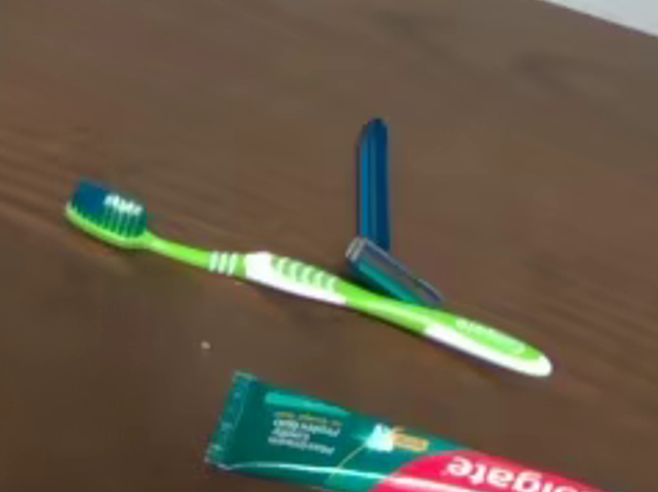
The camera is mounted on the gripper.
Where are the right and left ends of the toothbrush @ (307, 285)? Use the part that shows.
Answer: (553, 360) and (65, 210)
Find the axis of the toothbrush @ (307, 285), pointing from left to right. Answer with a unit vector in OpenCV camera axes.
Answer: x=0.96, y=0.29, z=0.01
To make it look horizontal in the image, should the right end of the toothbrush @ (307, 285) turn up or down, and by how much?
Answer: Turn it 17° up.
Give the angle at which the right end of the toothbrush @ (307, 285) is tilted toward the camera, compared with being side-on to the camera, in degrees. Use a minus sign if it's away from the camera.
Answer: 0
